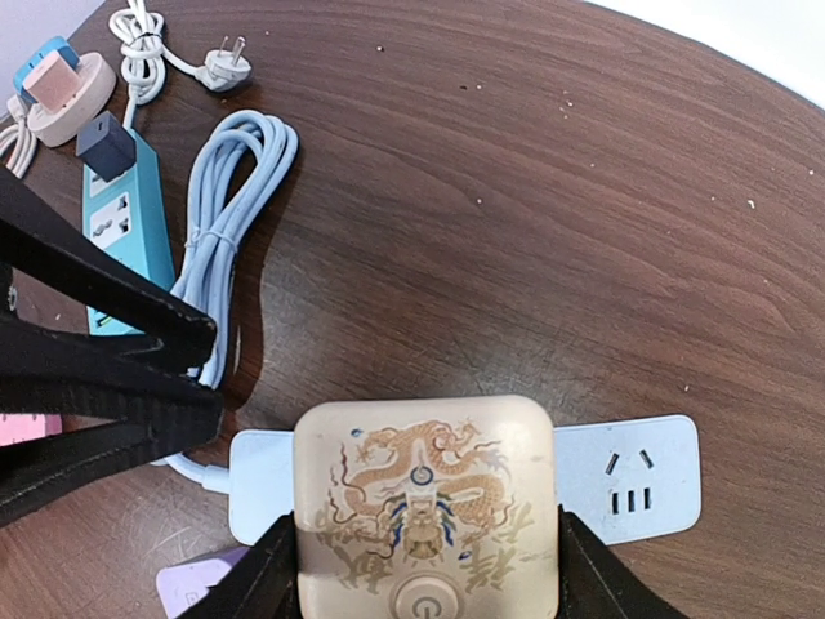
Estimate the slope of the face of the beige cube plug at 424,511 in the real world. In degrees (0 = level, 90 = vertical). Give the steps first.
Normal (right, down, forward): x=-0.06, y=-0.28, z=-0.96
Up: x=-0.10, y=-0.31, z=-0.94
Result: 3 deg
